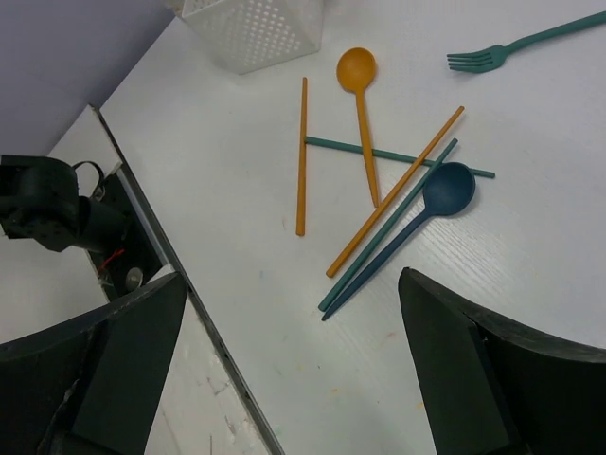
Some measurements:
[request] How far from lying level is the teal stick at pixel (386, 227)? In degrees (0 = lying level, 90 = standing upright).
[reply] 1°
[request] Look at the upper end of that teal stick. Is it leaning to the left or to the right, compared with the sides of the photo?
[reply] right
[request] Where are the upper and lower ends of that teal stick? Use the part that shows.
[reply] (456, 139) and (320, 310)
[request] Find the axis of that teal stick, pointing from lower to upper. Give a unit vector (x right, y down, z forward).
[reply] (0.61, -0.79, -0.10)
